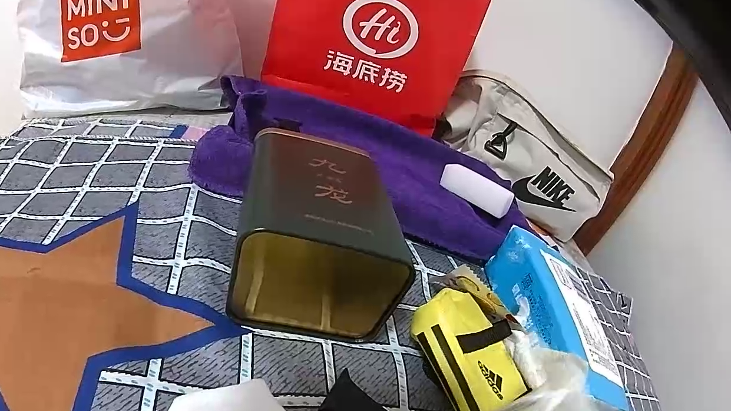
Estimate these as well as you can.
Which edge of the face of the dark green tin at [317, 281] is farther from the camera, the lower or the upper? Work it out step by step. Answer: Normal (right, down, forward): [0.14, 0.55, -0.82]
Result: Lower.
